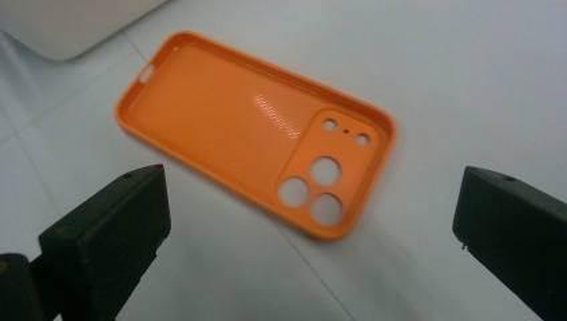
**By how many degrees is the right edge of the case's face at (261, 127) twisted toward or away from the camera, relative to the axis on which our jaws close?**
5 degrees toward

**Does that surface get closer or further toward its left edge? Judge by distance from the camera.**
further

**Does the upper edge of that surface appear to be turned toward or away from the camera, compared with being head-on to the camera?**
away

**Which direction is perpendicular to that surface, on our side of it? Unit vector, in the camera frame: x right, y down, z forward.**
x=-0.08, y=-0.30, z=-0.95

